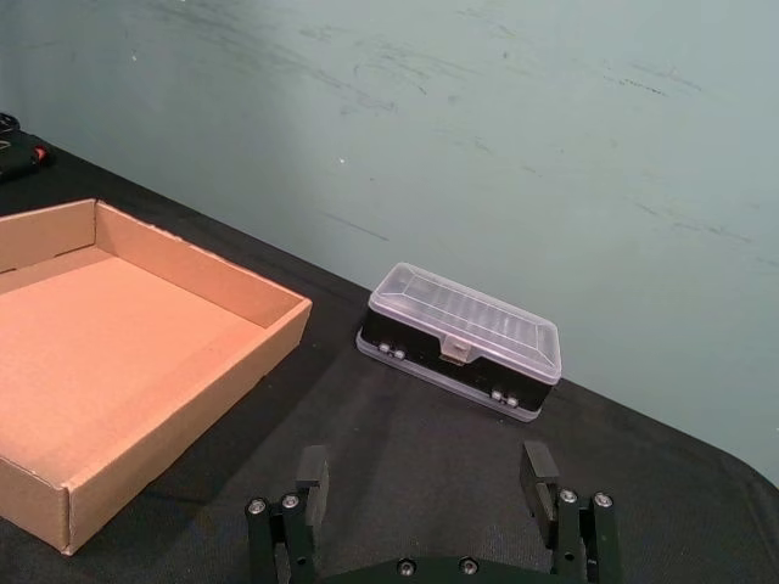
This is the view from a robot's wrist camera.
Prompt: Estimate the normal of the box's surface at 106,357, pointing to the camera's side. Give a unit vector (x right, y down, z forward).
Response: x=0.32, y=-0.84, z=-0.43

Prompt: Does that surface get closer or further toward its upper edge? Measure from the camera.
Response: further

